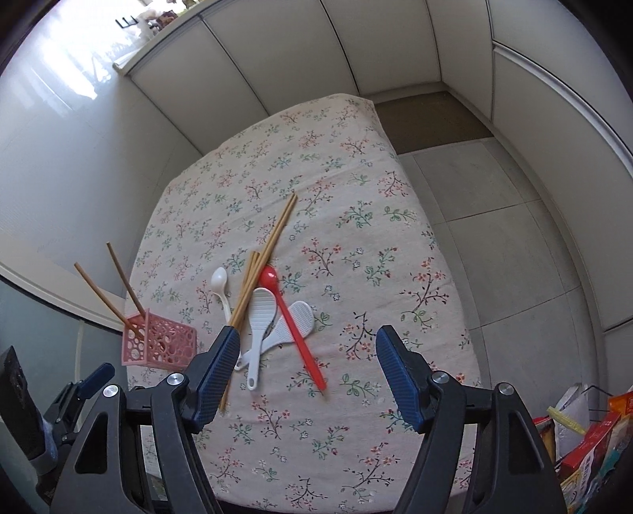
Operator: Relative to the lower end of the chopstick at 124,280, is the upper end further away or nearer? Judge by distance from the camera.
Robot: Nearer
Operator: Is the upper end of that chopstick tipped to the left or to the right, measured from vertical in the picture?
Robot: Left
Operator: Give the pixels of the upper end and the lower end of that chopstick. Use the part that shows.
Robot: 107,241 and 145,317
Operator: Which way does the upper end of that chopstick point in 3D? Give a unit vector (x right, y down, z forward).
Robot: (0.10, -0.78, -0.61)
